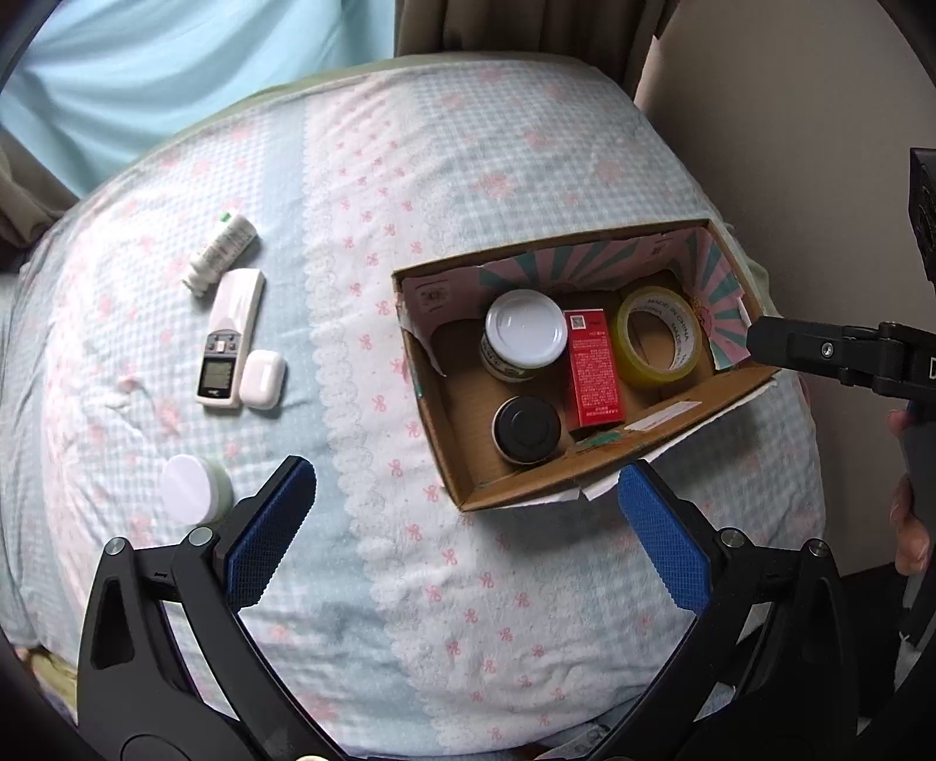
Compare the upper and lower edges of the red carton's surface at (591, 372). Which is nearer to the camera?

Lower.

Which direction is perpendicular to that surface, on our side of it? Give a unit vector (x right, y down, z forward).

(0.02, -0.25, -0.97)

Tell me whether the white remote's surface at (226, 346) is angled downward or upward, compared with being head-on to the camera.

Up.

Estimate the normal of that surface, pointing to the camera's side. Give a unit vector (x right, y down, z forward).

(0.04, -0.24, -0.97)

